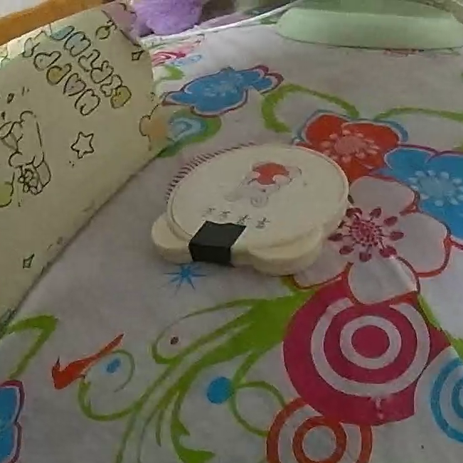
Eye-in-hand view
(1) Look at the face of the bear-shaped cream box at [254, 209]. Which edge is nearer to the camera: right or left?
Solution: right
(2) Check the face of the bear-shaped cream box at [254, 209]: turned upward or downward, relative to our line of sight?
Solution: up
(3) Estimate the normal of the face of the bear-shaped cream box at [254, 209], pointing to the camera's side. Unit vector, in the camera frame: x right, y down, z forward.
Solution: x=-0.18, y=-0.73, z=-0.66
